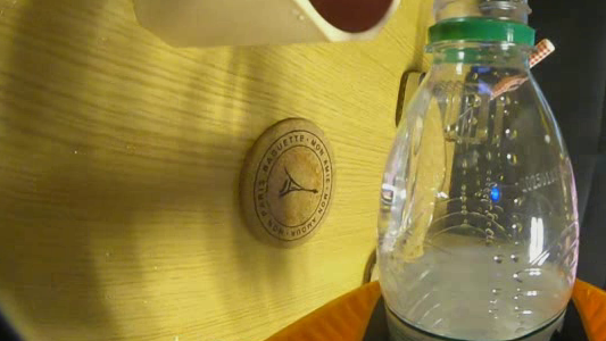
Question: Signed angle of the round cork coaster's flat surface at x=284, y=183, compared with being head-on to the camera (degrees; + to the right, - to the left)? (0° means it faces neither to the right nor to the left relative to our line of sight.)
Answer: 44

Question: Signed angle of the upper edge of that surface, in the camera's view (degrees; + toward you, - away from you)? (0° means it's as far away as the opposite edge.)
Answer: 6

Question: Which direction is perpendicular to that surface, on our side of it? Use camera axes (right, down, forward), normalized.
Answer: (0.72, 0.05, -0.69)

